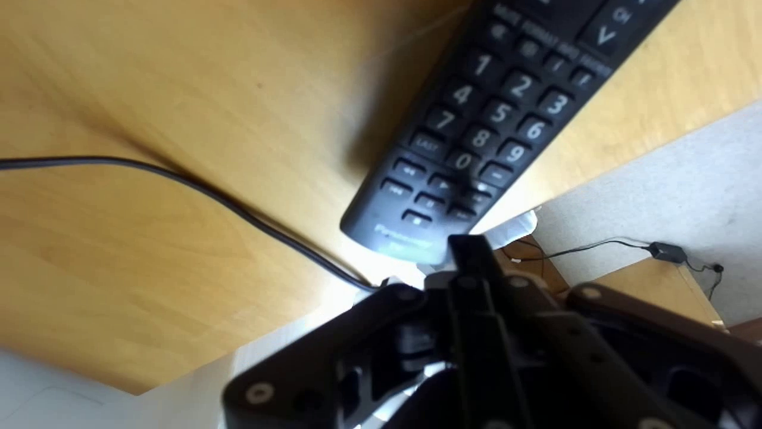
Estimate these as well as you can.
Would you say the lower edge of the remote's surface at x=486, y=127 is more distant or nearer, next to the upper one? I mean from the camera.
More distant.
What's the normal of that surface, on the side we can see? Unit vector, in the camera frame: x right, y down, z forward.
(0.01, 0.69, -0.73)
